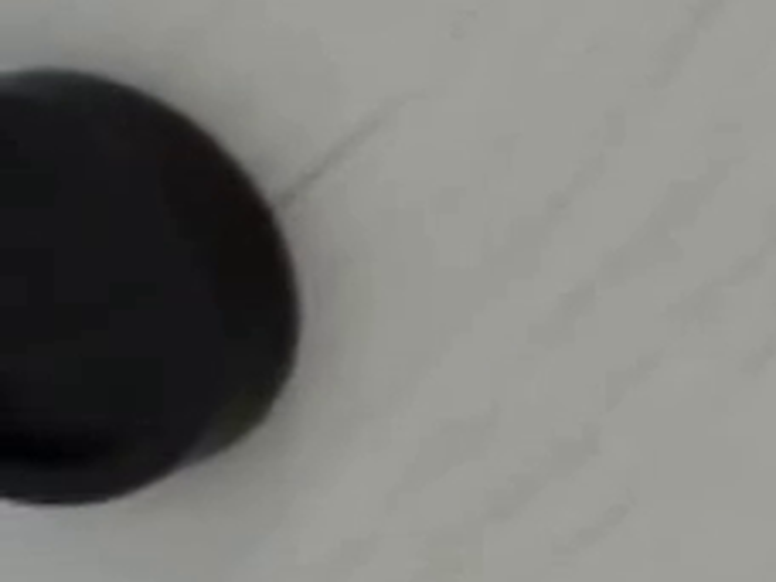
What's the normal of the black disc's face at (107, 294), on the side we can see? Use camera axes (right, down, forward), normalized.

(-0.62, 0.26, -0.74)

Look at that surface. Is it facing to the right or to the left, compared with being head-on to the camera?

left

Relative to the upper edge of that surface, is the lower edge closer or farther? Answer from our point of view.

farther

